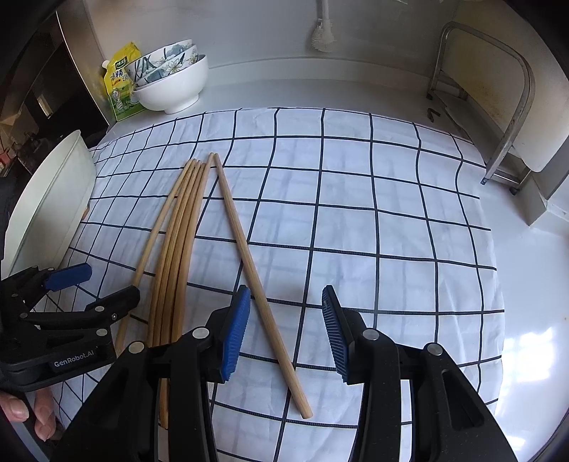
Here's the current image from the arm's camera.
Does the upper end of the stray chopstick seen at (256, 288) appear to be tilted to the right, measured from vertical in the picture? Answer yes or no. No
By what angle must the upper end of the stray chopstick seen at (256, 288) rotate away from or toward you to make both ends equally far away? Turn it toward me by 27 degrees
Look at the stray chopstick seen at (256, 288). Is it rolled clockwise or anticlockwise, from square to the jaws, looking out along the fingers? Anticlockwise
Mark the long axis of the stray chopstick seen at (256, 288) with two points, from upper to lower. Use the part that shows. (215, 154) and (309, 418)
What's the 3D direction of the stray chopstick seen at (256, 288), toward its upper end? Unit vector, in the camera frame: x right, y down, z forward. x=-0.36, y=-0.80, z=0.48
